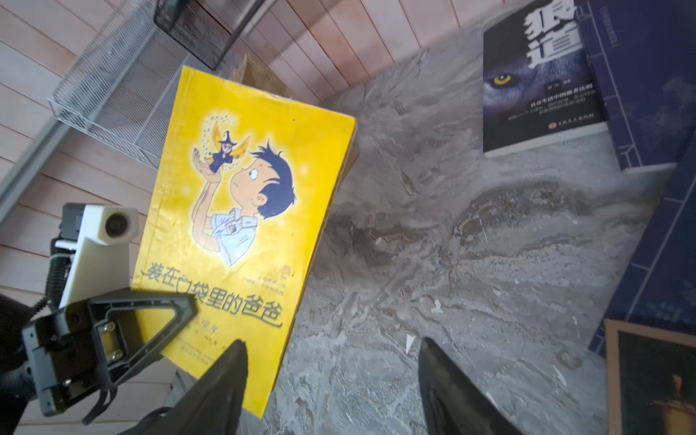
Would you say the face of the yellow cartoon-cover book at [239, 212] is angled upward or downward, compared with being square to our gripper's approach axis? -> upward
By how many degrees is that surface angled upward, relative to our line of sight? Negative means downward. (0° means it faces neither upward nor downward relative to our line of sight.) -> 0
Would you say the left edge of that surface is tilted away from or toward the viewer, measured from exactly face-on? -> away from the viewer
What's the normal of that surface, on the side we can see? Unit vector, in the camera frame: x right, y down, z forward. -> x=-0.19, y=0.02, z=-0.98
